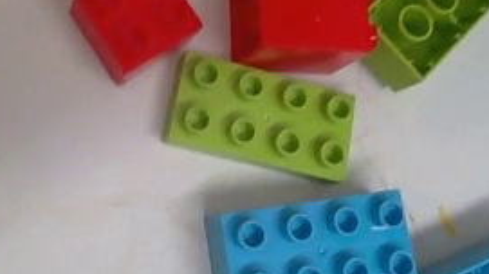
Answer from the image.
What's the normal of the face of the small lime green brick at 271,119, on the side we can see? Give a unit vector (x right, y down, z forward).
[0.32, -0.16, -0.93]
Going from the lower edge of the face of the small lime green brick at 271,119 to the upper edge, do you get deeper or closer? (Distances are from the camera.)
Deeper
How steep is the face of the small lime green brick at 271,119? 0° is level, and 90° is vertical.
1 degree
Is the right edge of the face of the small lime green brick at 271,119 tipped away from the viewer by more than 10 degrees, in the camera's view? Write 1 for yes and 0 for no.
1
